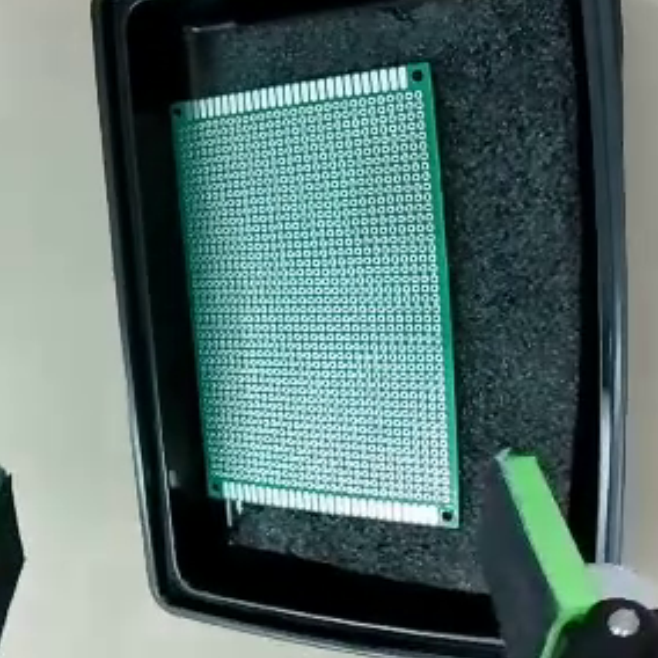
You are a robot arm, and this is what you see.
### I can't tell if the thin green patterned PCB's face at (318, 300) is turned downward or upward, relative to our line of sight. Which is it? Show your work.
Normal (right, down, forward): x=-0.40, y=0.18, z=-0.90
Result: Down

